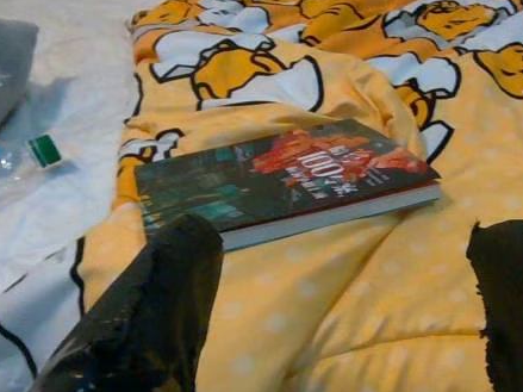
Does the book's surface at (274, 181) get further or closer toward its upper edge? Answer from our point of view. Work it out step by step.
Normal (right, down, forward): x=-0.14, y=-0.89, z=-0.44
Result: Further
